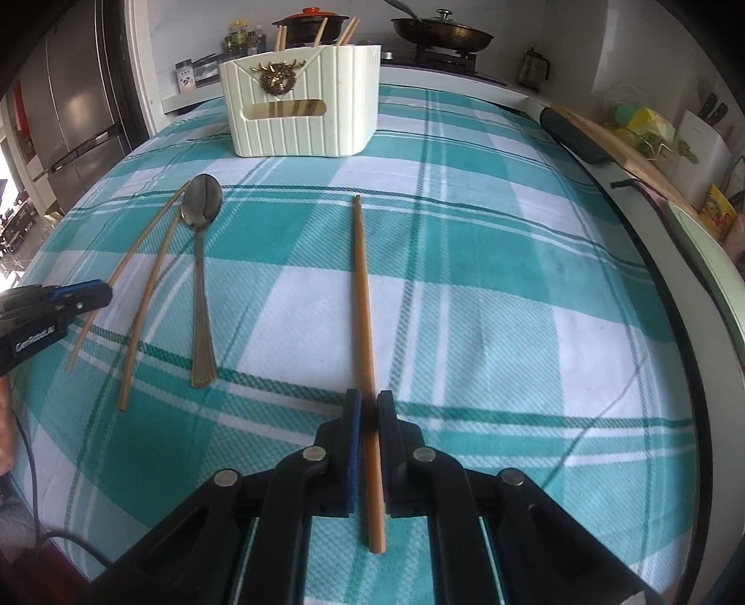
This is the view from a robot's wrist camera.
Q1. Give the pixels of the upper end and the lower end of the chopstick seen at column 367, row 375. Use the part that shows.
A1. column 356, row 194 and column 378, row 553

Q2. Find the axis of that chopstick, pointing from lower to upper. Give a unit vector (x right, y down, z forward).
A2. (-0.07, -0.79, 0.61)

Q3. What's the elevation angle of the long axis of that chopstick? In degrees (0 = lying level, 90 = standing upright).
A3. 1 deg

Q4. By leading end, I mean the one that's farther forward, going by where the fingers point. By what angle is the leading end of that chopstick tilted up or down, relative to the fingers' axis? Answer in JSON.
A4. {"direction": "up", "degrees": 42}

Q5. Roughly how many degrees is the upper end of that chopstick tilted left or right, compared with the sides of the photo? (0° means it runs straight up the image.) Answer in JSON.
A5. {"direction": "left", "degrees": 3}

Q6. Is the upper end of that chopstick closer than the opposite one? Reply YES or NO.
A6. NO

